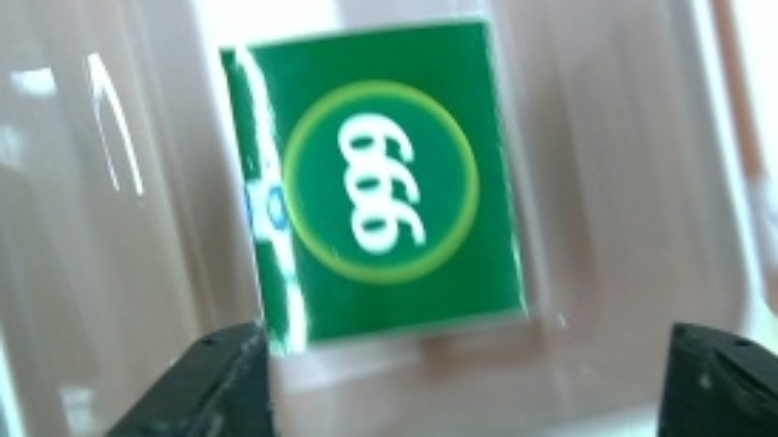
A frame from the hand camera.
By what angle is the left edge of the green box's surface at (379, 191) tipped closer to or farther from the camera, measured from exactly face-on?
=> Closer by 2 deg
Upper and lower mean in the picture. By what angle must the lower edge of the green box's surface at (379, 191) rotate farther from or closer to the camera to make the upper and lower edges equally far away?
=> Turn it farther from the camera by 7 deg
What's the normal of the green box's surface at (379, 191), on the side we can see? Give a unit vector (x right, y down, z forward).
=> (0.05, -0.08, -1.00)
